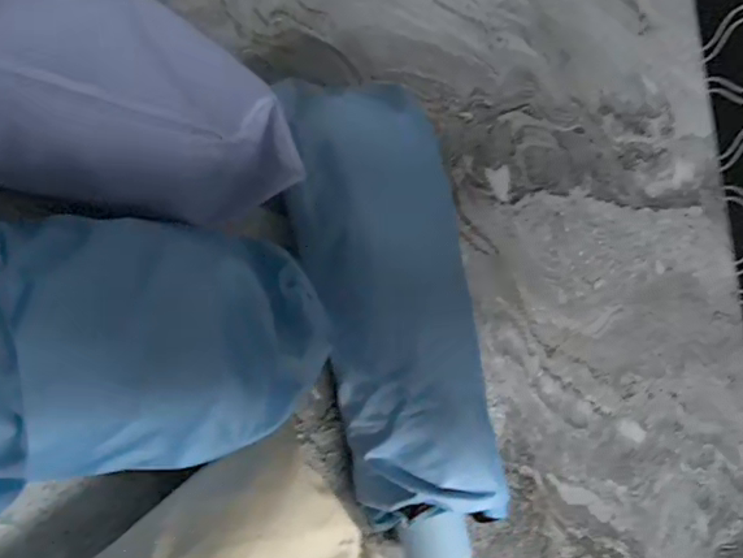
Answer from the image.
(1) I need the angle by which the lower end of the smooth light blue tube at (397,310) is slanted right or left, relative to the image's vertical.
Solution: right by 12 degrees
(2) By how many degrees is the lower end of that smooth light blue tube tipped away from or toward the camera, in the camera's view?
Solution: toward by 3 degrees
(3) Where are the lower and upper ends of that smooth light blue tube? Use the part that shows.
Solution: (445,535) and (346,65)
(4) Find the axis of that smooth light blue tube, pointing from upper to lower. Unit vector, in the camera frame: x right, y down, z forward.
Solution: (0.22, 0.97, -0.09)
